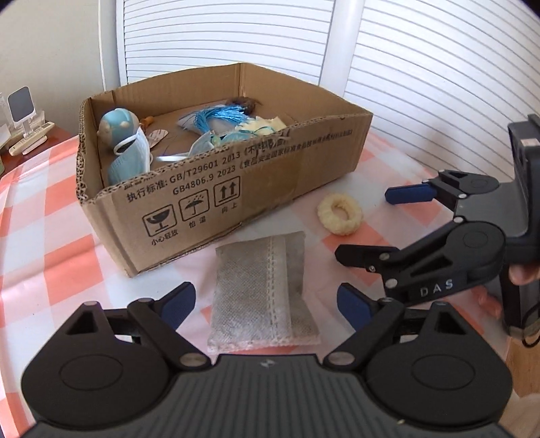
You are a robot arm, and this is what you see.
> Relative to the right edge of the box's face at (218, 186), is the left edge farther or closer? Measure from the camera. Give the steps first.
Normal (right, down, forward): x=0.61, y=0.62, z=-0.50
Result: Closer.
